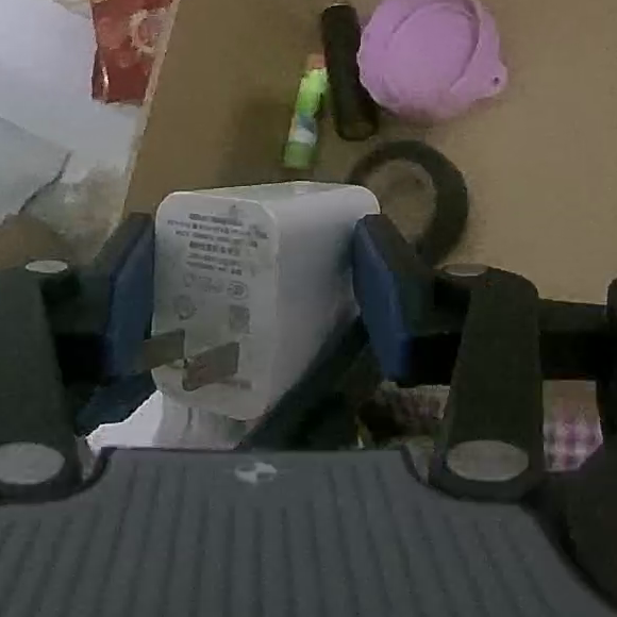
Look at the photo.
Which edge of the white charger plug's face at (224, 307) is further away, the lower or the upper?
The lower edge.
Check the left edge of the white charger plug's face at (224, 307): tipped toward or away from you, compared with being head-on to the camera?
Away from me.
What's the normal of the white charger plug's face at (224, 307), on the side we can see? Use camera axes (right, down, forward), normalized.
(-0.28, 0.14, -0.95)
